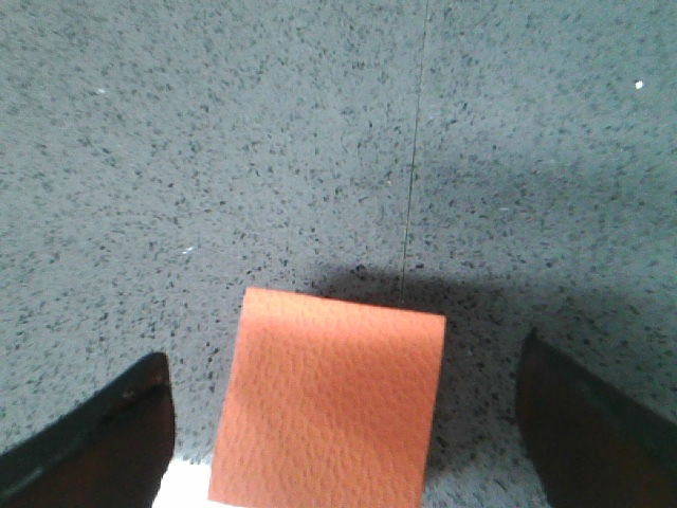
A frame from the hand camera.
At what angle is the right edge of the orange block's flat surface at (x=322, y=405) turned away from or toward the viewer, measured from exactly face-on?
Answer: toward by 9°
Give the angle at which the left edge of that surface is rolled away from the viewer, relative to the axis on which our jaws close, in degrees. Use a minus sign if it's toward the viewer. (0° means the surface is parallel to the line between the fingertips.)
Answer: 7
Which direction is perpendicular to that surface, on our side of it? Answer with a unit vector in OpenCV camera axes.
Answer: (-0.13, -0.24, -0.96)
